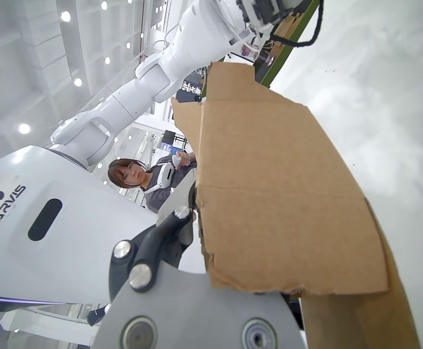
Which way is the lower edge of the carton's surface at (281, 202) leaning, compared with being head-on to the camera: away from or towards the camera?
Towards

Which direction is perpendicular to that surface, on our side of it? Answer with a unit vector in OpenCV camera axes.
[0.00, -0.54, -0.84]

